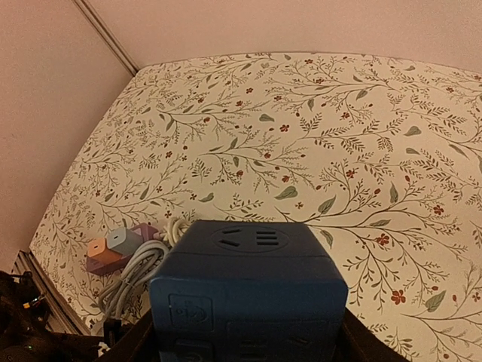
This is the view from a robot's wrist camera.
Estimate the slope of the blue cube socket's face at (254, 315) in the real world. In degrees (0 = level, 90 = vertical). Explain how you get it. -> Normal (right, down, forward): [-0.03, 0.06, -1.00]
Up: [-0.35, -0.49, -0.80]
Result: 39 degrees
